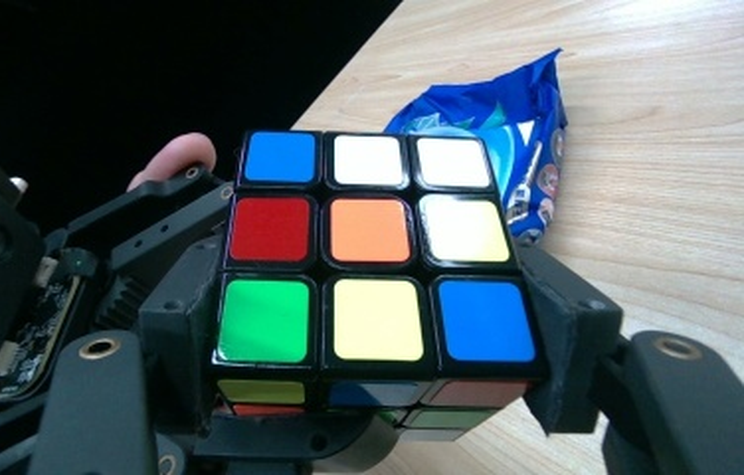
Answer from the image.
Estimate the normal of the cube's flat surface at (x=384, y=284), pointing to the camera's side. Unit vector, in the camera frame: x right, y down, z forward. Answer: [0.19, -0.55, -0.81]
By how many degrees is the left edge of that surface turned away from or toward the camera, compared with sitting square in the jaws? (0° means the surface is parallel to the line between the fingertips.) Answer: 5° toward the camera
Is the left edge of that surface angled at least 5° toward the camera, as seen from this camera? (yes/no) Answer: yes
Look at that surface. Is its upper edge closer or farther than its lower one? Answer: farther
